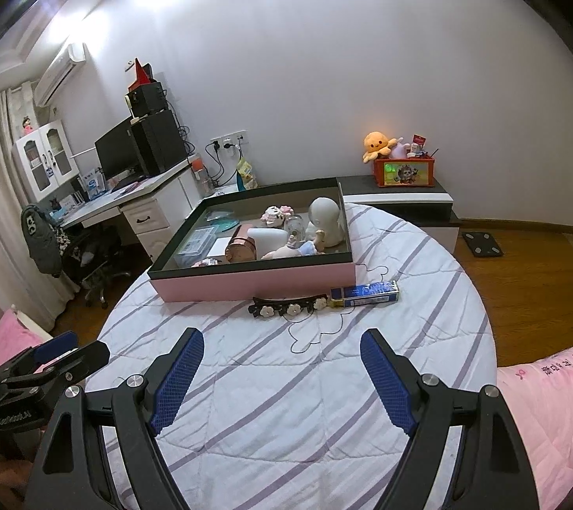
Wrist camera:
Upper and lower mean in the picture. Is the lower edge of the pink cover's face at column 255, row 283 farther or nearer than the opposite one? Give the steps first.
Normal (right, down, forward): [-0.12, 0.59, -0.80]
Result: Farther
